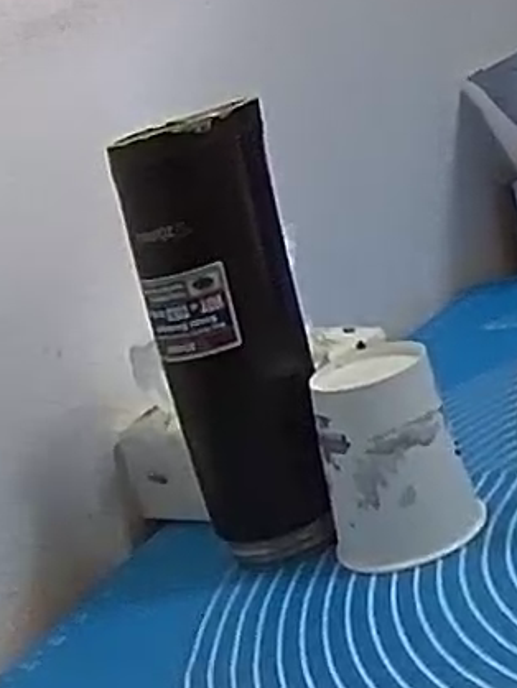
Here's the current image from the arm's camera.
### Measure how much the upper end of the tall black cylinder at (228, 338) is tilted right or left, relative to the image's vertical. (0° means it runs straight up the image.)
11 degrees left.

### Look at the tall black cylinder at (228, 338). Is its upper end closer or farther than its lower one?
Closer.

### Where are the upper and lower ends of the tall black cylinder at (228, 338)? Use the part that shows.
(195, 113) and (278, 561)

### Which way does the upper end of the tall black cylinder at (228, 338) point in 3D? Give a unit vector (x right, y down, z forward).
(-0.21, -0.95, -0.24)

